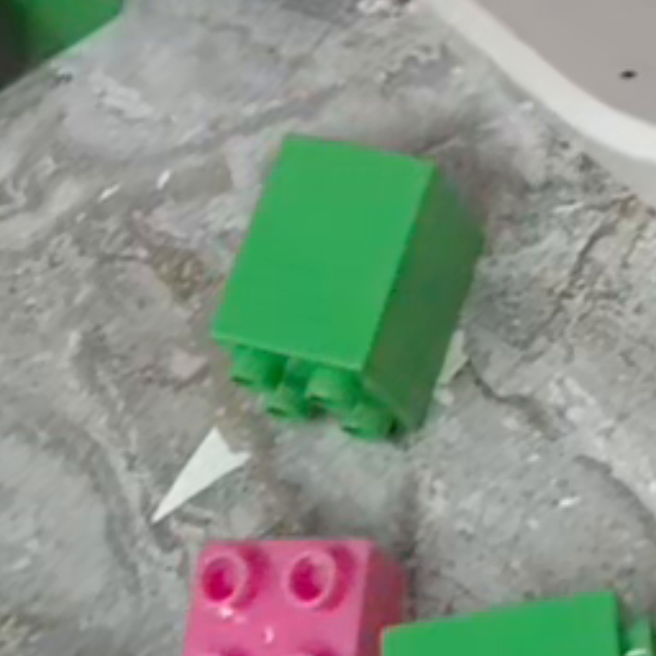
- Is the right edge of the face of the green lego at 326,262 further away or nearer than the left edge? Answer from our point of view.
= nearer
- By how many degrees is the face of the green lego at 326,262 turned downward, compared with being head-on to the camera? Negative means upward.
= -25
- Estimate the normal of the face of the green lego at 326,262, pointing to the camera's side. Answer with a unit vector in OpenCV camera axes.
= [-0.38, -0.36, -0.85]
